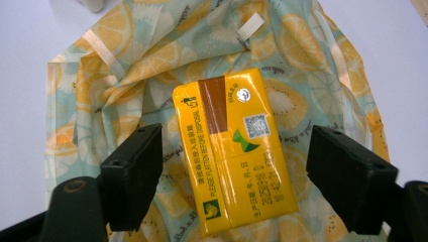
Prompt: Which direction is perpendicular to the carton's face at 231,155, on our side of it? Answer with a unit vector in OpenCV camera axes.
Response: [0.02, -0.19, -0.98]

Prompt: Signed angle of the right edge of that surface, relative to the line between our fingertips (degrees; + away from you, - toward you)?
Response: 0

